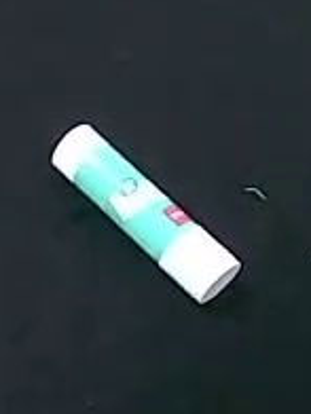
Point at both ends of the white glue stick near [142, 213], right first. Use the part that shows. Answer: [223, 288] and [63, 138]
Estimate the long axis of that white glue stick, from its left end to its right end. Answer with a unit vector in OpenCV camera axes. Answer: [0.71, 0.67, -0.21]
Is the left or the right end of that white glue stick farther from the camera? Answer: left
